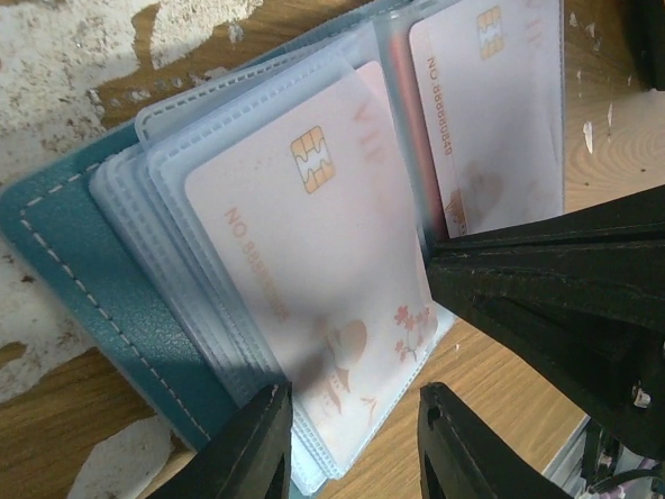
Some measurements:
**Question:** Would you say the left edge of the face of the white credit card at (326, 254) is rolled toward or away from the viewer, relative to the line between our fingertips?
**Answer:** toward the viewer

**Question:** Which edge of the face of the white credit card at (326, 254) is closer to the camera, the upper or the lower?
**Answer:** the upper edge

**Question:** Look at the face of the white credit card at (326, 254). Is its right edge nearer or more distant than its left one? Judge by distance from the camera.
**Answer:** more distant

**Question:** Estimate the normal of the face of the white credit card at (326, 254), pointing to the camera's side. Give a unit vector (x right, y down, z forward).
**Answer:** [0.71, 0.19, -0.68]

